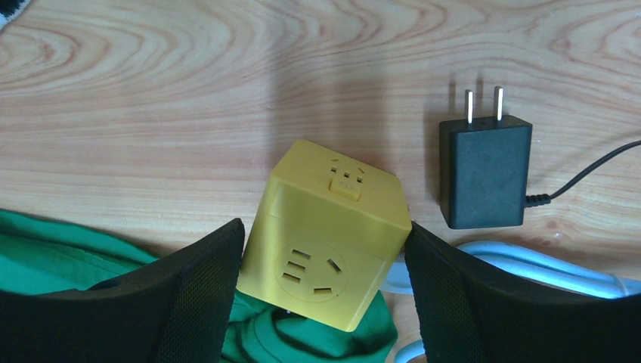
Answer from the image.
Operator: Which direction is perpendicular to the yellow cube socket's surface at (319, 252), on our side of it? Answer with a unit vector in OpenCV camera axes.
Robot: [-0.10, 0.32, -0.94]
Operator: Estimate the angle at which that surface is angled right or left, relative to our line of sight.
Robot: left by 7 degrees
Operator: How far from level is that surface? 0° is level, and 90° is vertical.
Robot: 3 degrees
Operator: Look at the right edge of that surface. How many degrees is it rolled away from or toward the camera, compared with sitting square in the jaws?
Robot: toward by 4 degrees
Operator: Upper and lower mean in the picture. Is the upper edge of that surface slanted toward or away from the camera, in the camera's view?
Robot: toward
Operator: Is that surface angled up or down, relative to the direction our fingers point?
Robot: up
